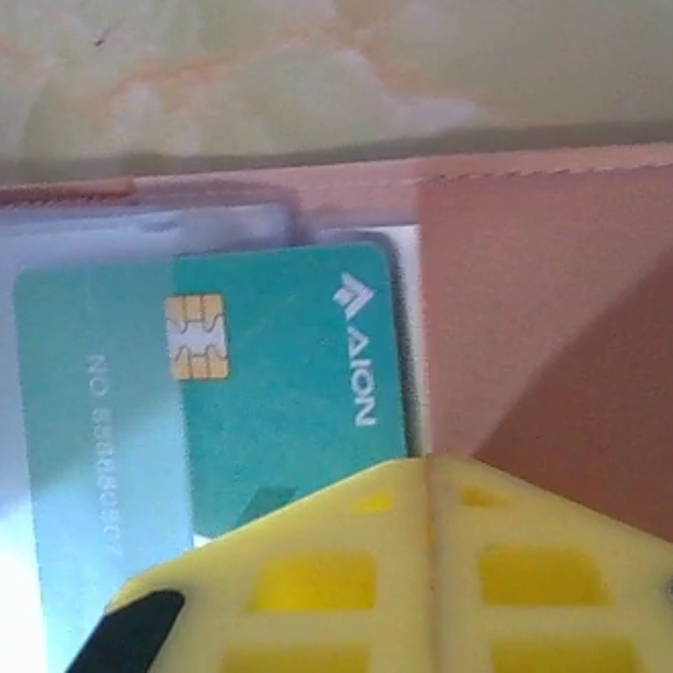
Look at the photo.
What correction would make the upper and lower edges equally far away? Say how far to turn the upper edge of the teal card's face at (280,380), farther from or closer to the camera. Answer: turn it farther from the camera by 15°
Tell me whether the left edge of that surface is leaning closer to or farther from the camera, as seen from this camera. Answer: farther from the camera
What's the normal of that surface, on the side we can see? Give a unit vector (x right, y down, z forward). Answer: [-0.33, 0.19, -0.93]
